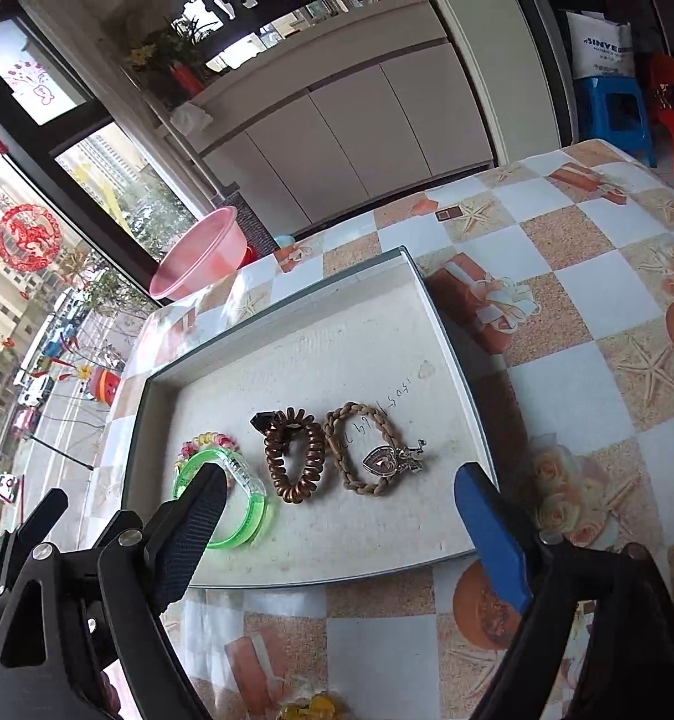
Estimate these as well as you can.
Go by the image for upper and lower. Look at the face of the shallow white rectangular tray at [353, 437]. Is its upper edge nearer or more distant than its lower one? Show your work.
Normal (right, down, forward): (-0.45, -0.54, -0.71)
Result: More distant.
